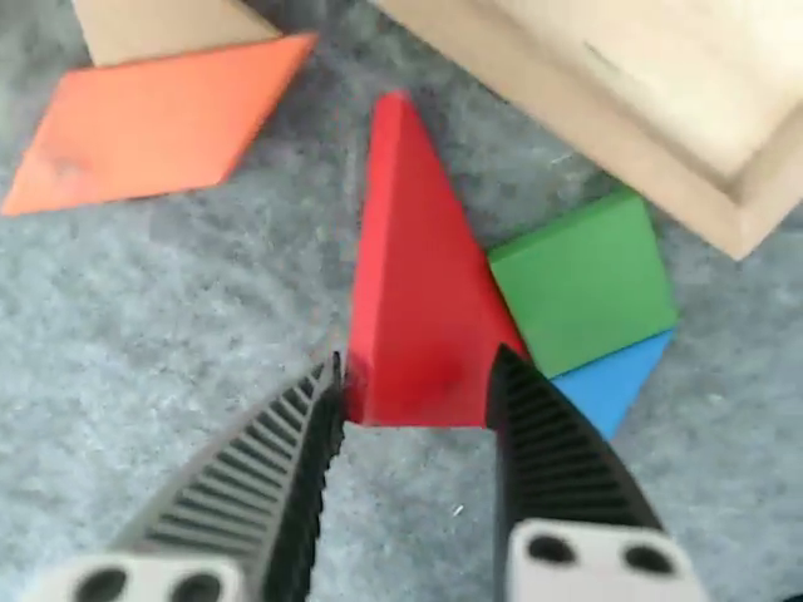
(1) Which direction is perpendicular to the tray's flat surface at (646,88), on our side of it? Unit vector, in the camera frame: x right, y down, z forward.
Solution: [0.04, 0.43, -0.90]
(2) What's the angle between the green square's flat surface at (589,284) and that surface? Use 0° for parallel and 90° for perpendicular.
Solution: 3 degrees
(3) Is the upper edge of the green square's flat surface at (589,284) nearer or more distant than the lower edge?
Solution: nearer
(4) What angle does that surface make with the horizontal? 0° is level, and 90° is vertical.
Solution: 2 degrees
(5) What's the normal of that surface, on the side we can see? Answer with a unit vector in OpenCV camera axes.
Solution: [-0.01, 0.43, -0.90]
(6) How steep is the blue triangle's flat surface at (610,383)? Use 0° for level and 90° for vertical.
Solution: 4 degrees
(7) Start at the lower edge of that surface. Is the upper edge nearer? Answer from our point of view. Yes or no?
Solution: yes
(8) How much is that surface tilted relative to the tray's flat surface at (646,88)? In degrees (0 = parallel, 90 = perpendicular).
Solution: 5 degrees
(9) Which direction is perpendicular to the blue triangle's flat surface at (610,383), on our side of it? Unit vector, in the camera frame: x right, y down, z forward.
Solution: [-0.03, 0.39, -0.92]
